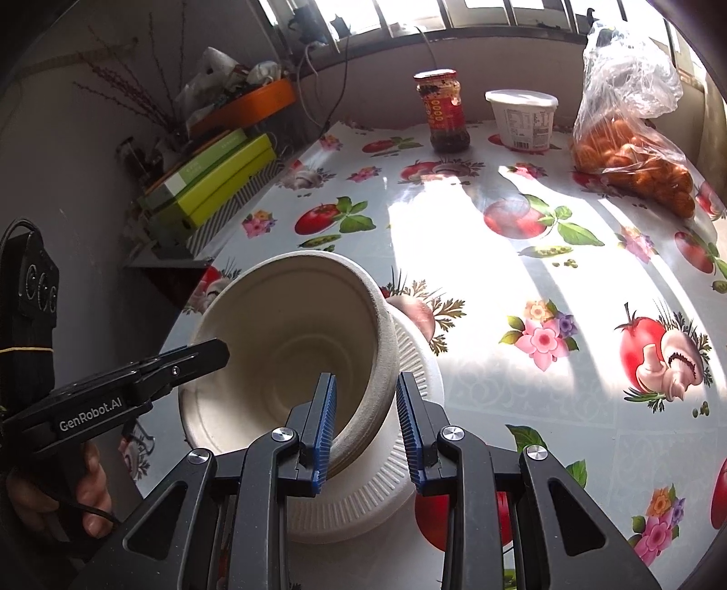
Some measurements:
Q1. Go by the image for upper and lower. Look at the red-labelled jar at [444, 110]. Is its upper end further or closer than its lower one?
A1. closer

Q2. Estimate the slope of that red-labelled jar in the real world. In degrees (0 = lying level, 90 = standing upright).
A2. 89 deg

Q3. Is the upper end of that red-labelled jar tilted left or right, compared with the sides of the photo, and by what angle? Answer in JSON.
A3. {"direction": "left", "degrees": 13}

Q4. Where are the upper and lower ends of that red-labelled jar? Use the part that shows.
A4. [433, 69] and [453, 152]

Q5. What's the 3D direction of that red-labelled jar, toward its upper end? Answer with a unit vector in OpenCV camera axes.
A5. (-0.31, -0.65, -0.69)

